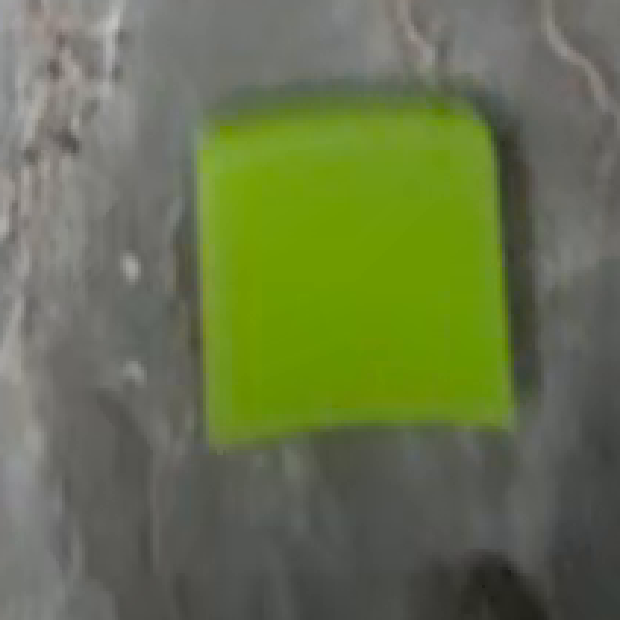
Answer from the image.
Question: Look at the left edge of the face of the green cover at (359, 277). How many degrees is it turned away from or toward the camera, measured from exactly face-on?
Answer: 4 degrees toward the camera.

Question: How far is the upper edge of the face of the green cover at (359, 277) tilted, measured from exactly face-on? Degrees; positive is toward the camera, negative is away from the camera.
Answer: 20

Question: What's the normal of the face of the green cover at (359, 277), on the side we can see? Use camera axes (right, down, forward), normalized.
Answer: (0.05, 0.35, -0.93)

